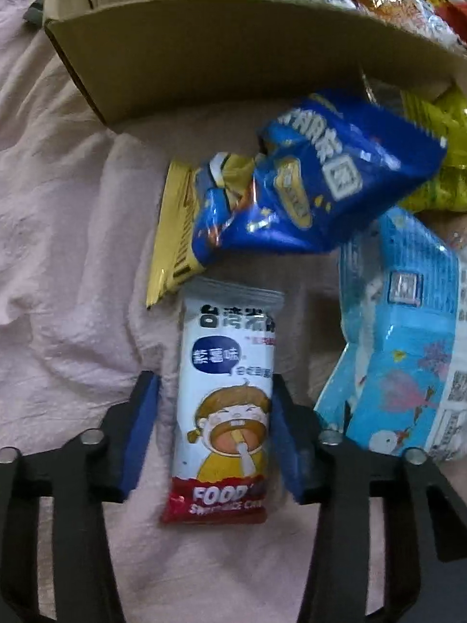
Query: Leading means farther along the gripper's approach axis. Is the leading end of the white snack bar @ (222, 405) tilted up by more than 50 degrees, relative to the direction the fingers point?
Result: yes
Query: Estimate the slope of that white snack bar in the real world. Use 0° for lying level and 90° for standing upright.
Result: 0 degrees
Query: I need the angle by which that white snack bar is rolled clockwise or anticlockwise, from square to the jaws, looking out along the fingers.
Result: 4 degrees clockwise
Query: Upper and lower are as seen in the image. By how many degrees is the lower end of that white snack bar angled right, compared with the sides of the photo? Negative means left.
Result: -4
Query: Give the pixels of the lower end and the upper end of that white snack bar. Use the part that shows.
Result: (212, 528) and (231, 280)
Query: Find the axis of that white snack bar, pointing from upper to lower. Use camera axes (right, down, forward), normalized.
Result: [-0.06, 0.99, -0.14]
